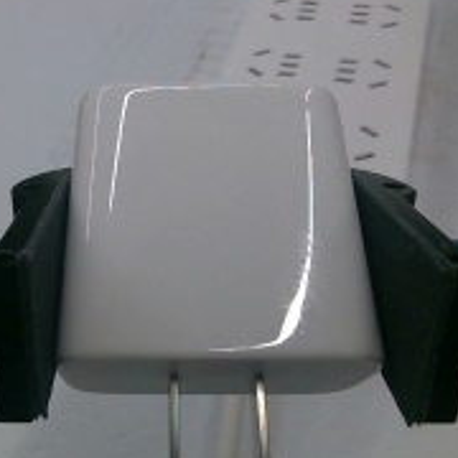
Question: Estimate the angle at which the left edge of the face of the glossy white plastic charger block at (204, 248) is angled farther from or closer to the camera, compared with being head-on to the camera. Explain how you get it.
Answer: Normal (right, down, forward): (0.09, -0.42, -0.90)
Result: 3 deg closer to the camera

